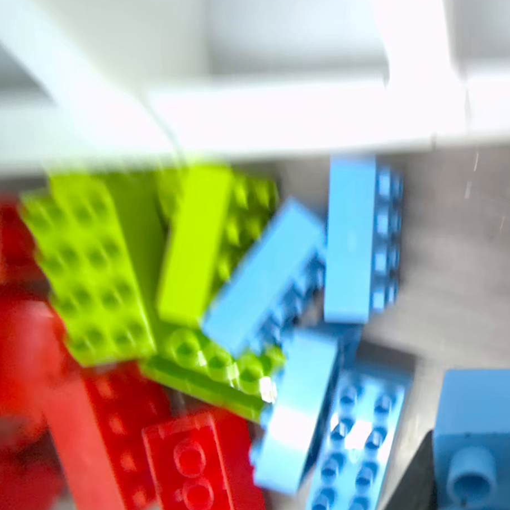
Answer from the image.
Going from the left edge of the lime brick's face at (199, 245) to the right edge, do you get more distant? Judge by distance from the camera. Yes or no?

No

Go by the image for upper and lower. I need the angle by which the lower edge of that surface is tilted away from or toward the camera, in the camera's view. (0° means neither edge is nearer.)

Away by 3 degrees

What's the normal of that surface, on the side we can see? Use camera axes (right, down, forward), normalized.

(-0.50, 0.07, -0.86)

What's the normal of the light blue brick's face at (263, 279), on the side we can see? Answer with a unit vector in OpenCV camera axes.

(-0.51, 0.07, -0.86)

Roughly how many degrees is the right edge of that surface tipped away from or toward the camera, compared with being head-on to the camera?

Toward by 30 degrees

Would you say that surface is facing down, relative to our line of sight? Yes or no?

Yes

